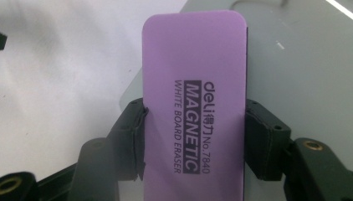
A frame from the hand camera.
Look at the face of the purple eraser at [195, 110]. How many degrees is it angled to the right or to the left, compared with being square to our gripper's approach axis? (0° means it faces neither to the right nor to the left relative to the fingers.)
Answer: 10 degrees left.
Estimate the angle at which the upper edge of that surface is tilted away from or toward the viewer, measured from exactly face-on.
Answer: 5 degrees toward.
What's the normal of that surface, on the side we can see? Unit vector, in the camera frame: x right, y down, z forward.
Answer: x=-0.15, y=0.03, z=-0.99
